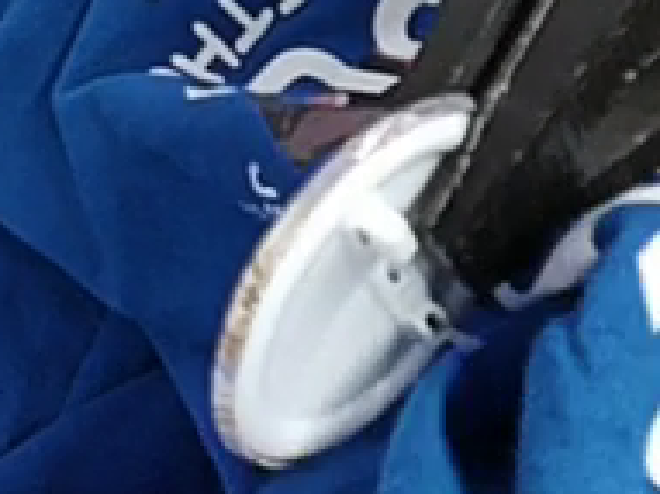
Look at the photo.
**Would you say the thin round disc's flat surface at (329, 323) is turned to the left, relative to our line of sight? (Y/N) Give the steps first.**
Normal (right, down, forward): x=0.59, y=0.42, z=-0.68
Result: N

